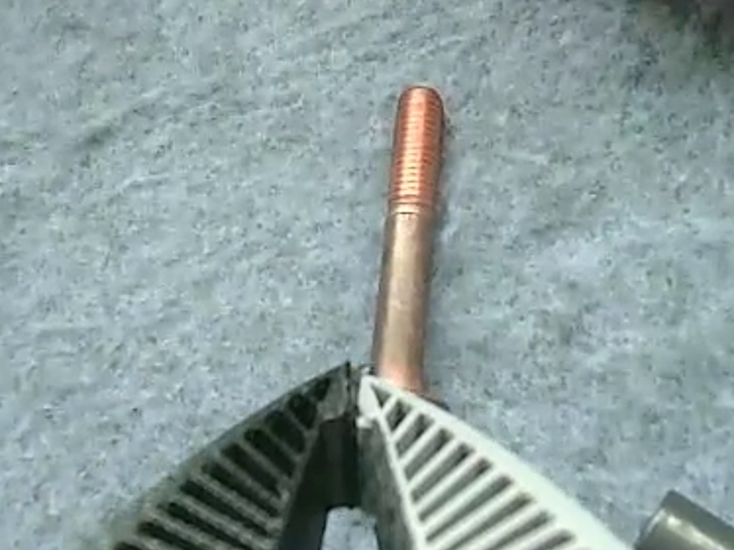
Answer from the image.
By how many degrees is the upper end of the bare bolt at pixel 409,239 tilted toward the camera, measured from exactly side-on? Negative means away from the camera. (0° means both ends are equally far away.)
-25
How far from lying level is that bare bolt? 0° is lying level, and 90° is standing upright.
6 degrees
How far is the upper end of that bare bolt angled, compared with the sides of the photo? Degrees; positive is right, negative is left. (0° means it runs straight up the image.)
6
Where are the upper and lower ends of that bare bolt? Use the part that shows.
426,87 and 392,391
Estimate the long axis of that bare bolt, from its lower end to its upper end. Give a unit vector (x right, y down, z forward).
x=0.12, y=-0.92, z=0.37
